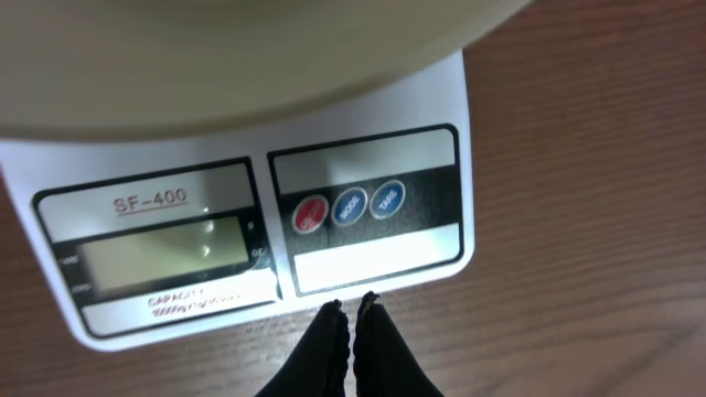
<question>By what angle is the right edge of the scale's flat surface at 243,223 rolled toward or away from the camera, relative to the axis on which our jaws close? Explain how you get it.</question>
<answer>Normal (right, down, forward): x=0.17, y=0.25, z=-0.95
Line between the fingertips: x=1.00, y=0.01, z=-0.01
Result: away by 10°</answer>
